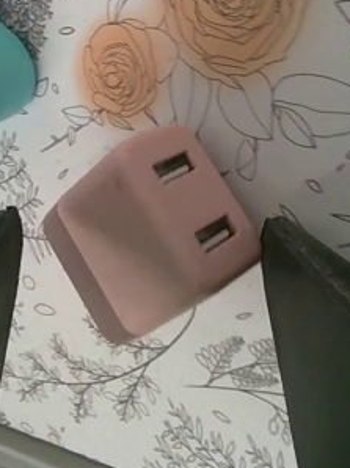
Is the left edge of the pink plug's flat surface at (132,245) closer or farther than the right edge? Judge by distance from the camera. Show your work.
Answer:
Normal (right, down, forward): [-0.56, 0.34, -0.76]
Result: Farther.
